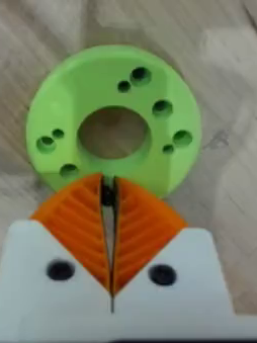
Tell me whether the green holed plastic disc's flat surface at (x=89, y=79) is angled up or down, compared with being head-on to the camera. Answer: Down.
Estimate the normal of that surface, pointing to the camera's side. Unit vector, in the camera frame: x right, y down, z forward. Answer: (0.06, 0.48, -0.88)
